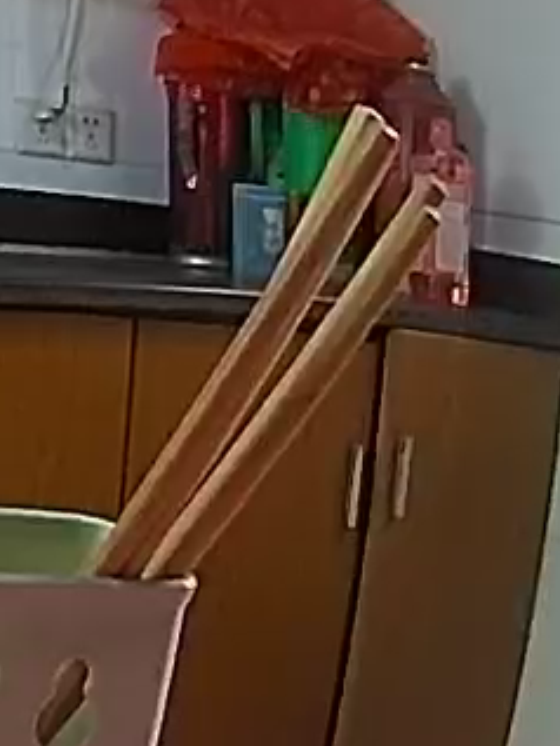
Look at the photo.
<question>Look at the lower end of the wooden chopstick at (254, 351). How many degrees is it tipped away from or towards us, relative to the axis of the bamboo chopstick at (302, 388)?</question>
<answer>away from us by 6 deg</answer>
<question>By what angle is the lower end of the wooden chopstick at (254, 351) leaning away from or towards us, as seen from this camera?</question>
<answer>away from us by 11 deg</answer>
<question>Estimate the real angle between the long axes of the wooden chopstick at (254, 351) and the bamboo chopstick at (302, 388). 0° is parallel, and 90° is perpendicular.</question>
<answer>7 deg</answer>
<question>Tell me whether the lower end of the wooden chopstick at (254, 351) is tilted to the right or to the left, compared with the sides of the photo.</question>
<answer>to the left</answer>
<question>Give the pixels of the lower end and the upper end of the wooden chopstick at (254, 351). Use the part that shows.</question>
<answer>(109, 579) and (387, 119)</answer>
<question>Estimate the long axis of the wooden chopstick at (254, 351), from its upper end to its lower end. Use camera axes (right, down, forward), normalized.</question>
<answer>x=-0.55, y=0.82, z=0.18</answer>
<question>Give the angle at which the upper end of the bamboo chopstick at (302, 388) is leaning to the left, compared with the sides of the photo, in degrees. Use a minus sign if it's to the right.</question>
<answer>-36</answer>
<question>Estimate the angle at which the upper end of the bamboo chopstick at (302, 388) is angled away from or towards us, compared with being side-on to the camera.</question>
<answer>towards us by 4 deg</answer>
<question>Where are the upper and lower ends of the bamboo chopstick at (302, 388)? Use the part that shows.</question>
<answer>(439, 188) and (155, 584)</answer>
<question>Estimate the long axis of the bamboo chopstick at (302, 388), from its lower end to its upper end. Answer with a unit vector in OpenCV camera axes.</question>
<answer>x=0.61, y=-0.79, z=-0.08</answer>
